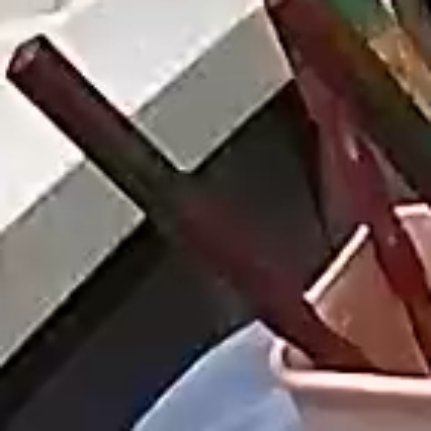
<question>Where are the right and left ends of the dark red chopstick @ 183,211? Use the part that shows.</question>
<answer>355,373 and 17,45</answer>
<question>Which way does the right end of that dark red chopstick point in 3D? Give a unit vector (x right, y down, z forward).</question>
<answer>(0.65, 0.61, 0.46)</answer>
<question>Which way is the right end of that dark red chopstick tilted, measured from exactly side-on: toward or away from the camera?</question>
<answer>Away.</answer>
